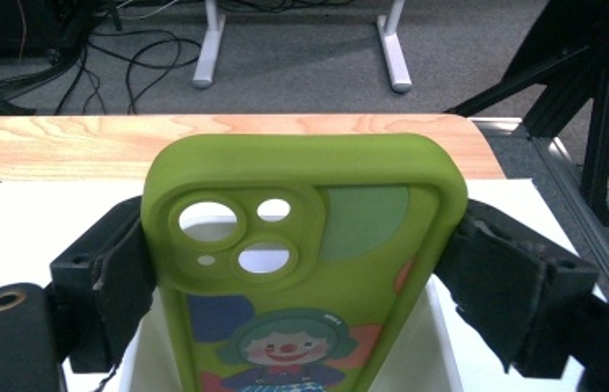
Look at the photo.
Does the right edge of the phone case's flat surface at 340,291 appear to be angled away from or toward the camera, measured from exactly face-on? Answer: Away from the camera.
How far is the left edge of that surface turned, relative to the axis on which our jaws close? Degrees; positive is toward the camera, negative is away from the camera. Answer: 4
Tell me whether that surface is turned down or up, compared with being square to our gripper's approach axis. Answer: Down.
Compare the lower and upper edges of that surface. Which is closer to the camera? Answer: The upper edge.
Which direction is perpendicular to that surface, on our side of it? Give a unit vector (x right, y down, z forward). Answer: x=0.16, y=0.58, z=-0.80
